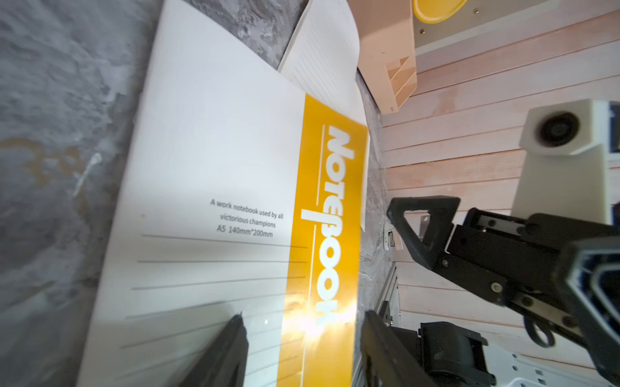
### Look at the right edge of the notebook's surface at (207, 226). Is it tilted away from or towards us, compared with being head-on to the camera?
away from us

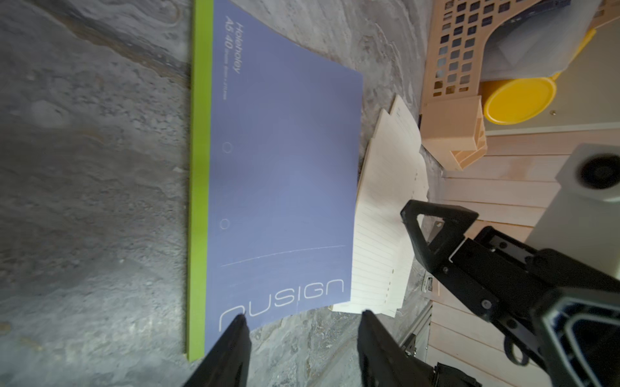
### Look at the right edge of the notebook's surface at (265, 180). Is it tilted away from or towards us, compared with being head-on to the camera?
away from us

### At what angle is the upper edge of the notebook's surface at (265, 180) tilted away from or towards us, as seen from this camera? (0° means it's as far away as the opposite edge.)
towards us by 3 degrees

